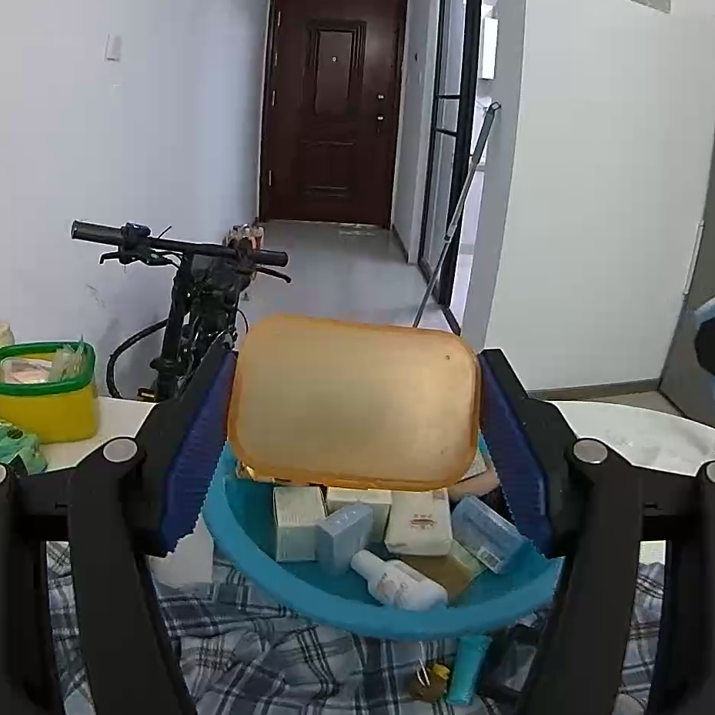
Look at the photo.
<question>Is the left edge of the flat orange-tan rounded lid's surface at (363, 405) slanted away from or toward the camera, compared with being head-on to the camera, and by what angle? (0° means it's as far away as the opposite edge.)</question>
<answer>5° toward the camera</answer>
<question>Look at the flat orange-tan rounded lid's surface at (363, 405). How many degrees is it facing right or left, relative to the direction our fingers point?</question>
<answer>4° right</answer>
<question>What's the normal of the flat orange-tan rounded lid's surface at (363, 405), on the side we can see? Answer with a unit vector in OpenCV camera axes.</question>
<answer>[0.07, -0.23, -0.97]</answer>
